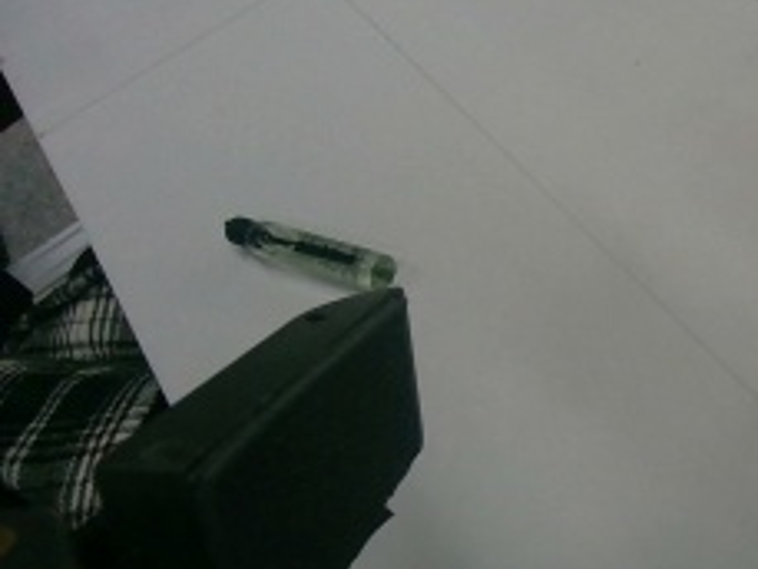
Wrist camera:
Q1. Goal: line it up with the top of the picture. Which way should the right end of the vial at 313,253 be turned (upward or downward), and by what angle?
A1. turn it up by 17°

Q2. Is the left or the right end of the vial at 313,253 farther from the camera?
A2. left

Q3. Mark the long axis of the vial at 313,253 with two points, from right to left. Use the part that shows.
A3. 393,278 and 225,227

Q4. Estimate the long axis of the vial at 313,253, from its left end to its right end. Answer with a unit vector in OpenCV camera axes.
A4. [0.75, 0.25, -0.61]

